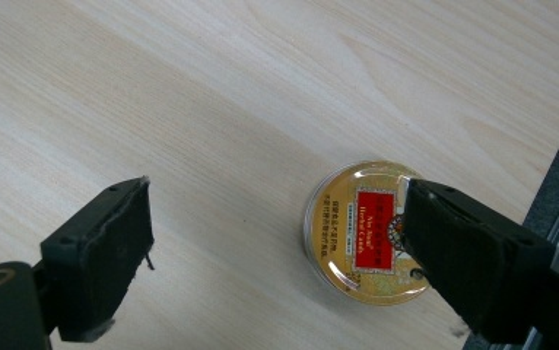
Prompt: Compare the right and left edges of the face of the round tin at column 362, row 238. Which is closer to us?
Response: left

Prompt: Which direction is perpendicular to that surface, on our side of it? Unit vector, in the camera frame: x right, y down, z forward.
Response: (0.16, -0.10, -0.98)

